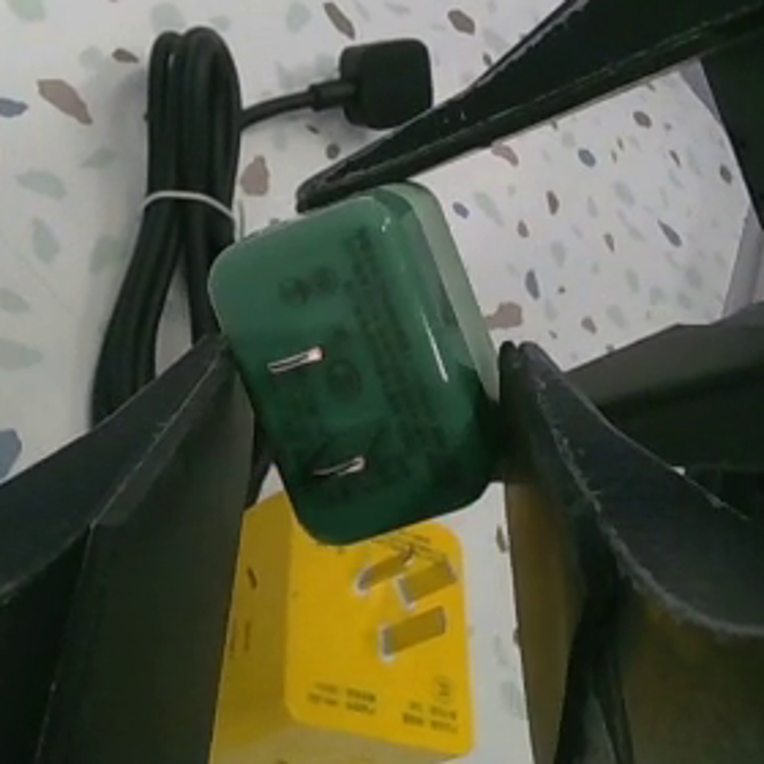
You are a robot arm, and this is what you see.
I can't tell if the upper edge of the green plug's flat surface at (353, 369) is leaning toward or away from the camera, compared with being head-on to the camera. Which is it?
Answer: Toward the camera
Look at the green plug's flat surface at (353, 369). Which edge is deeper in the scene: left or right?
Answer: The left edge
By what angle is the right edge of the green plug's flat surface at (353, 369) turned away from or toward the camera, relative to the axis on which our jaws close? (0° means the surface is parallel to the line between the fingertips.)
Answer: 7 degrees toward the camera
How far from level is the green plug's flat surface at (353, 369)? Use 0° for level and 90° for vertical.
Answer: 62 degrees
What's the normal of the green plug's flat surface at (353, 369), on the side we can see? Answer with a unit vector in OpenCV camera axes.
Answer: [-0.16, 0.22, -0.96]
